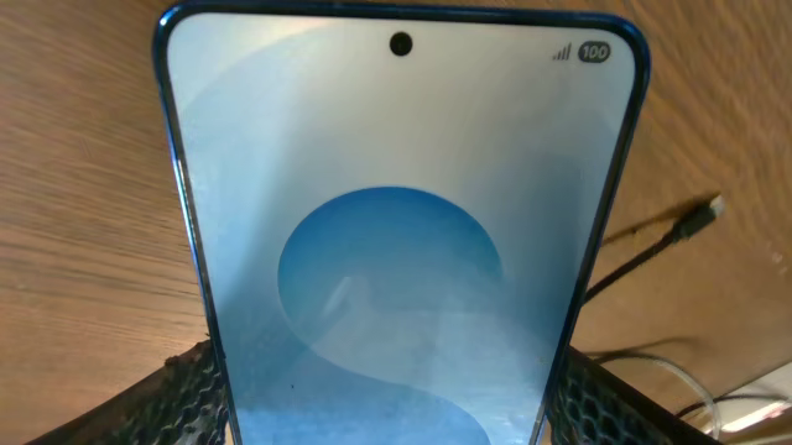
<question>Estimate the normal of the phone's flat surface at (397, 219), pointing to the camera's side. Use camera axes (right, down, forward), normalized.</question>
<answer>[-0.02, 0.43, -0.90]</answer>
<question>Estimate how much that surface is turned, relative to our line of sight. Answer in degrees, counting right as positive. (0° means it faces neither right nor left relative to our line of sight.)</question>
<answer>-1</answer>
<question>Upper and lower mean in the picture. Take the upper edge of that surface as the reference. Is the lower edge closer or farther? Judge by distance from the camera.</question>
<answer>Farther</answer>
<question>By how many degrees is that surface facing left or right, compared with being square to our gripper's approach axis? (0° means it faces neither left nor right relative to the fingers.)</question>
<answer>1 degree left</answer>
